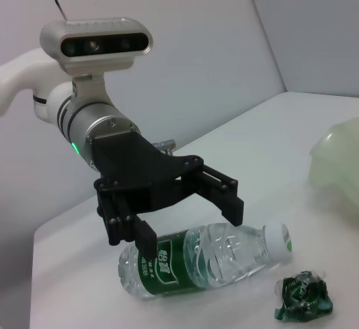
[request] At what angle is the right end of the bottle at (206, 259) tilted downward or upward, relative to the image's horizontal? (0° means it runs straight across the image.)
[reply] upward by 16°
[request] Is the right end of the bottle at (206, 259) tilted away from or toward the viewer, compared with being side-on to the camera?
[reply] toward the viewer
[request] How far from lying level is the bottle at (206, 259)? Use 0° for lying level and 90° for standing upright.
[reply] 2°
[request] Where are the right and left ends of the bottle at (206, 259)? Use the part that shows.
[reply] (289, 235) and (120, 285)
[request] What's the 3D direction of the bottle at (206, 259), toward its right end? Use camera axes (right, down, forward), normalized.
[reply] x=0.92, y=-0.32, z=-0.25
